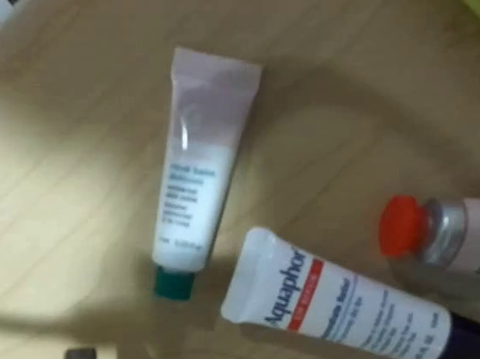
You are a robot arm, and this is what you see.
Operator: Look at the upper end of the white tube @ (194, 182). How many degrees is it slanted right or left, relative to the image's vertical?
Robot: Right by 11°.
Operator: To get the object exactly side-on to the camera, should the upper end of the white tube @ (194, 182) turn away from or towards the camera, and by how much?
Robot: Turn it away from the camera by 6°.
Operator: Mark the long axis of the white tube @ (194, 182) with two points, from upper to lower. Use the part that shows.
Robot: (220, 54) and (171, 299)
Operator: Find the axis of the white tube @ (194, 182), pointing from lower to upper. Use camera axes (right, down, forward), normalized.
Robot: [0.21, -0.97, -0.09]
